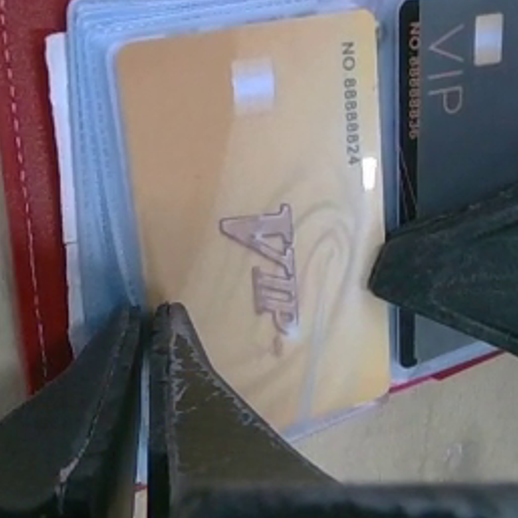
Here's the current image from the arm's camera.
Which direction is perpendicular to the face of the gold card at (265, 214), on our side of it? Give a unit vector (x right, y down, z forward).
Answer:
(0.50, 0.25, -0.83)
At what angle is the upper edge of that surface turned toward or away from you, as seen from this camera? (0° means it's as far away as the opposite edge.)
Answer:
toward by 13°
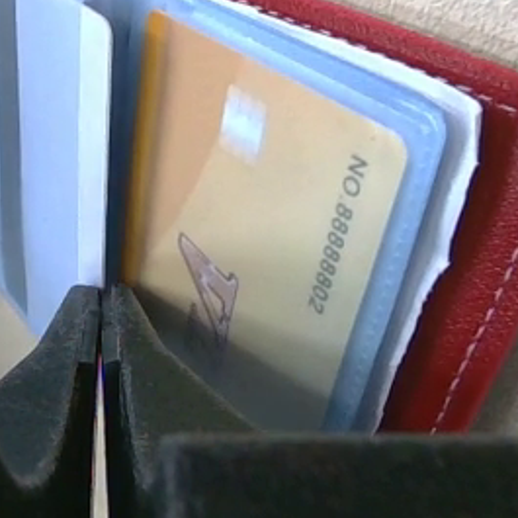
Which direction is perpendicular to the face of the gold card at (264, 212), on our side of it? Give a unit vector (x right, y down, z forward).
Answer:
(-0.71, 0.27, -0.65)
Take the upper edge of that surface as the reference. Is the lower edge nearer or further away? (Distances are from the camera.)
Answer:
further away
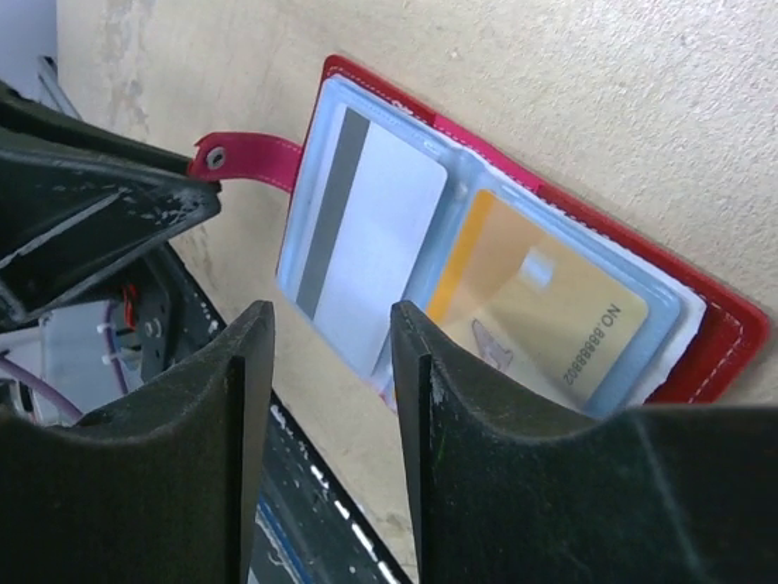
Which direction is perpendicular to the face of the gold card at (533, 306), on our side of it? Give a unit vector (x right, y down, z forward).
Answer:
(-0.75, 0.18, -0.64)
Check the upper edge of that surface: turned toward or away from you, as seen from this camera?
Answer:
toward
